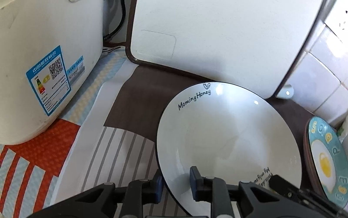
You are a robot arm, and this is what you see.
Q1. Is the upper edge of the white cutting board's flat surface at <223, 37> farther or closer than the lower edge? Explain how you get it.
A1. Normal (right, down, forward): (-0.14, 0.61, -0.78)
Result: Closer.

